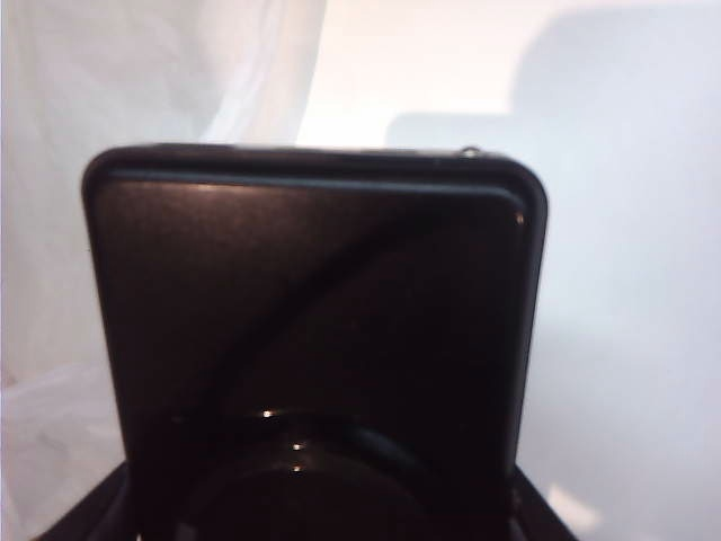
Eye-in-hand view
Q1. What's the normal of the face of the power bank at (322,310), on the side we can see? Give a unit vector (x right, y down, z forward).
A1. (-0.11, 0.29, -0.95)

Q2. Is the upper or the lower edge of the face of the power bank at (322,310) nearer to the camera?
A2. upper

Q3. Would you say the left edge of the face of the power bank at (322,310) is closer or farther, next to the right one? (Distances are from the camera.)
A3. farther

